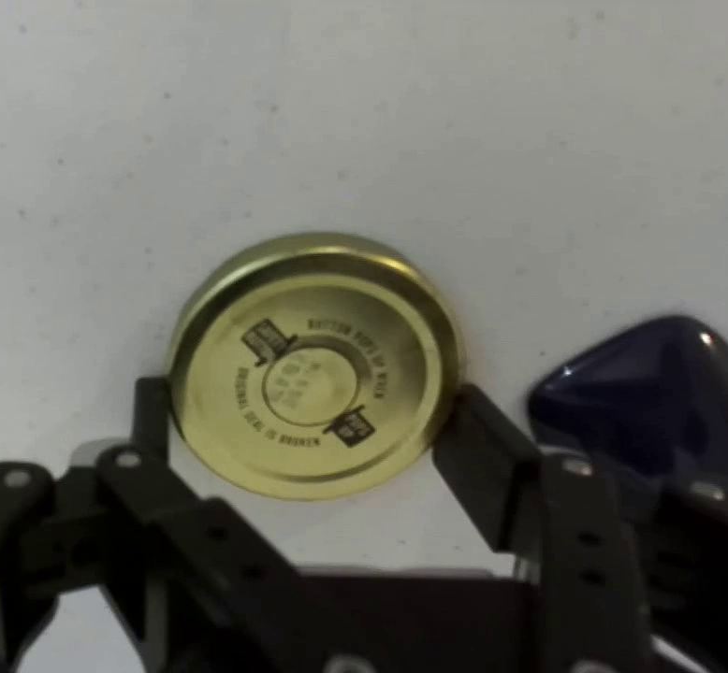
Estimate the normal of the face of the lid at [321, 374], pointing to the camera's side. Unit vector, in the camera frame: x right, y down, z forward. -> x=0.20, y=0.45, z=-0.87
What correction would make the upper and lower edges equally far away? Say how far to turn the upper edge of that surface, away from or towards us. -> turn it away from us by 30 deg
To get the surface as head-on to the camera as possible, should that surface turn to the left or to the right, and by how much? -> turn it to the left by 9 deg
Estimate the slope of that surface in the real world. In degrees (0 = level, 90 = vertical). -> 3 deg
